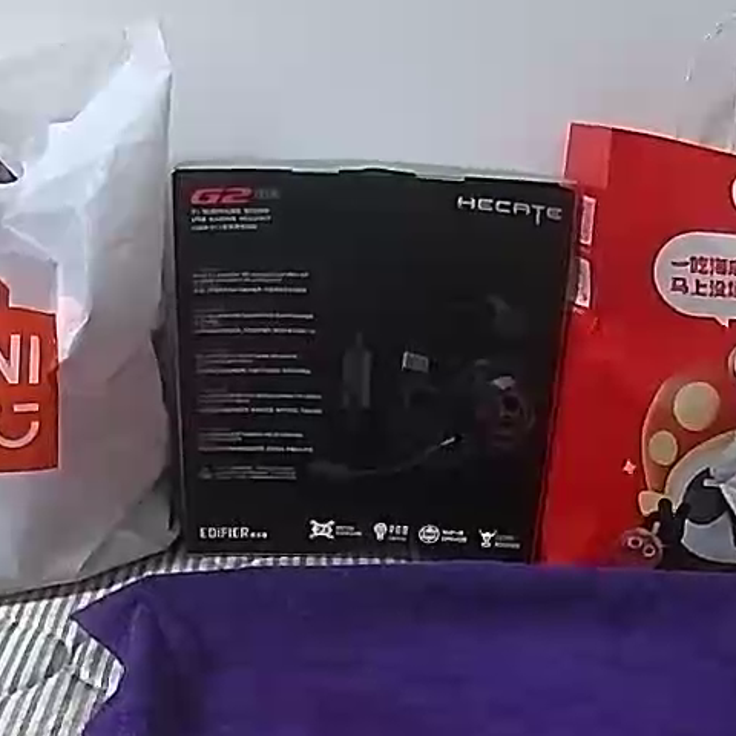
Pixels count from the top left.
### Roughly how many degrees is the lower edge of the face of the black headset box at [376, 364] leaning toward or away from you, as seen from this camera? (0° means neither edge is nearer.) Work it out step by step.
Normal (right, down, forward): [0.05, 0.24, -0.97]
Result: Away by 14 degrees

